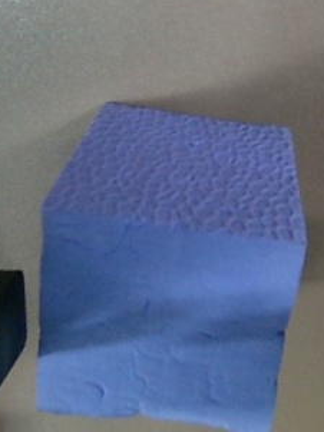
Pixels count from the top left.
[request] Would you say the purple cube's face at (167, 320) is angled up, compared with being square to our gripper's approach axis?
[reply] no
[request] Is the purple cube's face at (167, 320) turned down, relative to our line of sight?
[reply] yes
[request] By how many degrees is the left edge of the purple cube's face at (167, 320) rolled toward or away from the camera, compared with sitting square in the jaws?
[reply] 3 degrees away from the camera
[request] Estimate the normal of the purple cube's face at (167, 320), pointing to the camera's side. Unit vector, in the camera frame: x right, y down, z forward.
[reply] [-0.15, 0.51, -0.85]
